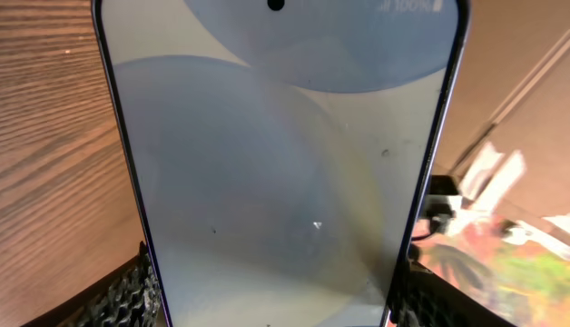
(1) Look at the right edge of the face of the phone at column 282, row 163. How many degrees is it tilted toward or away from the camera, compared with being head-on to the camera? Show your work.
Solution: Normal (right, down, forward): x=-0.01, y=0.41, z=-0.91
Result: Toward by 1°
